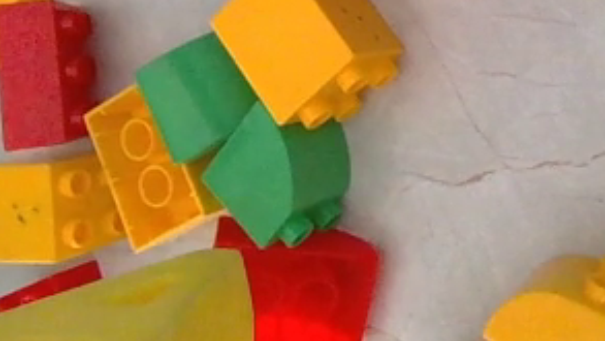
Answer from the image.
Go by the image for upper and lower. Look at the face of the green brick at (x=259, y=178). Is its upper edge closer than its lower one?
Yes.

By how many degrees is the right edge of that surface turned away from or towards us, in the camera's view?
35 degrees towards us.

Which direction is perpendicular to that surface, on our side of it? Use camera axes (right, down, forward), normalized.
(-0.52, 0.17, -0.84)

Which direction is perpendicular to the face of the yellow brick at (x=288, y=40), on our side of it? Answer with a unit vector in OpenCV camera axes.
(-0.54, 0.16, -0.83)

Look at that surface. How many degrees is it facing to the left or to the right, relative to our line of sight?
34 degrees to the left.

